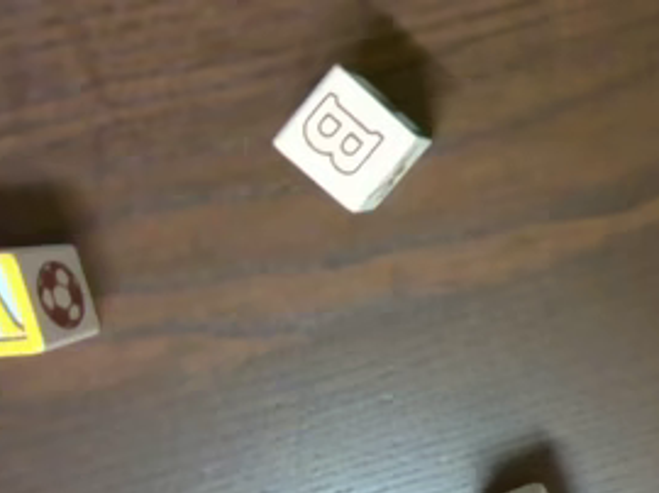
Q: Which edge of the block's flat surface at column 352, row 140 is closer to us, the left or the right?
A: The right edge
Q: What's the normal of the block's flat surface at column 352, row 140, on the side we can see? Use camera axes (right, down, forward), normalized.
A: [-0.28, 0.09, -0.96]
